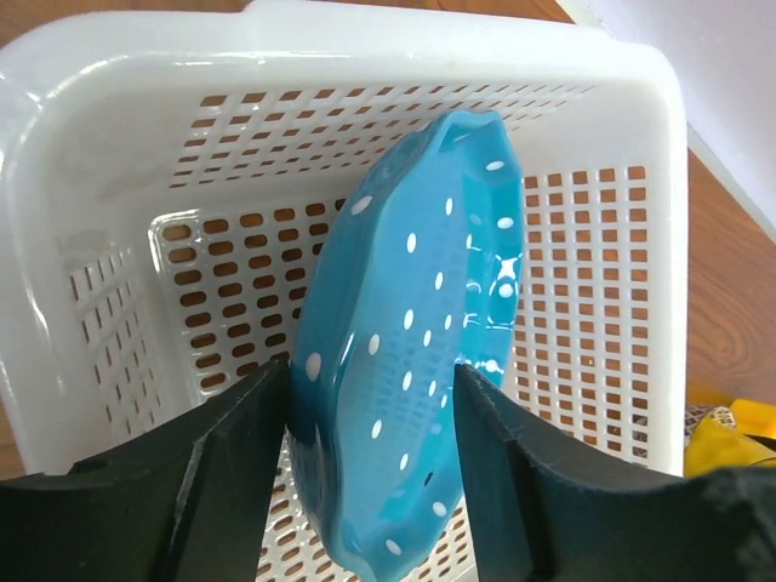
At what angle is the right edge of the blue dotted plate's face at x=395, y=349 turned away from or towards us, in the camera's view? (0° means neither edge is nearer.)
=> 61 degrees away
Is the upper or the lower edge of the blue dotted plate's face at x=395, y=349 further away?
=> lower
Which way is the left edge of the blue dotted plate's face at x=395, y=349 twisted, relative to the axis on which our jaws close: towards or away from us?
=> towards
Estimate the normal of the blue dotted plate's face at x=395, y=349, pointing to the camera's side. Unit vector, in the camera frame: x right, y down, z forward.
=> x=0.84, y=0.18, z=-0.51
